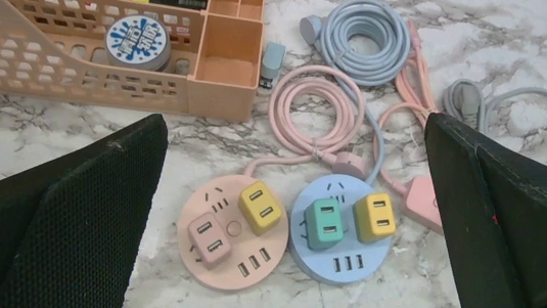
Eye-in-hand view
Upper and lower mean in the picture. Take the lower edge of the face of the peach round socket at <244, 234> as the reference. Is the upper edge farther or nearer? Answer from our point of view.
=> Farther.
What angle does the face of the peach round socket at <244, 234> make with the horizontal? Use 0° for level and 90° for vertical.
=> 0 deg.
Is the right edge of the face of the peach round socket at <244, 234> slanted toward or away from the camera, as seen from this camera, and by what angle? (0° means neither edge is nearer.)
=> Away by 5 deg.
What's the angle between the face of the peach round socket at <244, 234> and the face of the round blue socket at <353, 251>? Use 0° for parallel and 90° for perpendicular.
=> 0 deg.
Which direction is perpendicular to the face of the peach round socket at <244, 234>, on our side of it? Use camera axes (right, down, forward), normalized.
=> x=0.14, y=-0.32, z=-0.94
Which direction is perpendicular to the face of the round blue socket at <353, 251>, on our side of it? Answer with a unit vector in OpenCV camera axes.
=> x=0.14, y=-0.32, z=-0.94
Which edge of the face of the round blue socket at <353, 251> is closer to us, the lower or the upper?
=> Lower.
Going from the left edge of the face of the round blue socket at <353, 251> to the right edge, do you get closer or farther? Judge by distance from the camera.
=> Farther.
